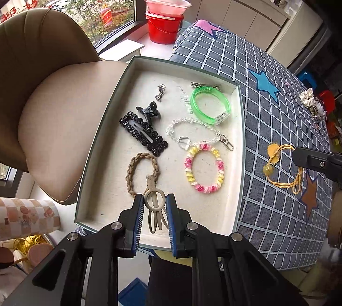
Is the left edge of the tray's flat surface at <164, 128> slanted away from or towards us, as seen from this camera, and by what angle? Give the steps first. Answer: Normal (right, down, forward): (0.15, -0.28, -0.95)
Result: Towards by 7°.
